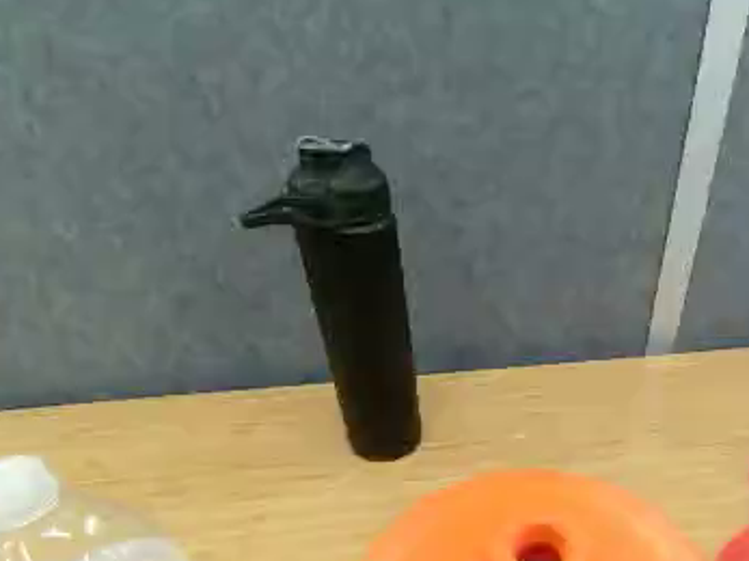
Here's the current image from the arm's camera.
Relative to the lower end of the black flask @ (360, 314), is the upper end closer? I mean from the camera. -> yep
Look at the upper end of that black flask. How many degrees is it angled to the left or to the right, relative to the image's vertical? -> to the left by 12°
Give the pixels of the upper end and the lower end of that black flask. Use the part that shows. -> (320, 136) and (392, 458)
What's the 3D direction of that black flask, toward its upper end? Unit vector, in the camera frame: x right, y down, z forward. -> [-0.13, -0.92, -0.37]
